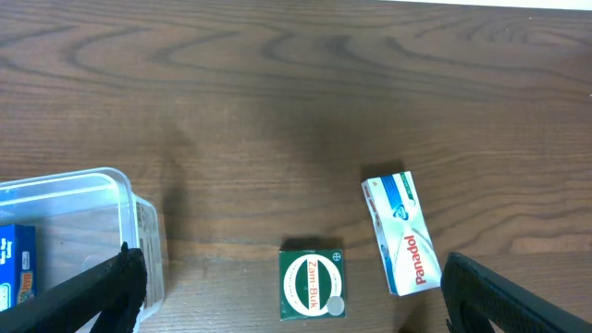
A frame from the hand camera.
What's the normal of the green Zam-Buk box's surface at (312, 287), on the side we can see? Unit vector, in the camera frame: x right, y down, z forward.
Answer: (0.10, -0.28, -0.95)
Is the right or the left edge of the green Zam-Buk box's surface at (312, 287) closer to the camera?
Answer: left
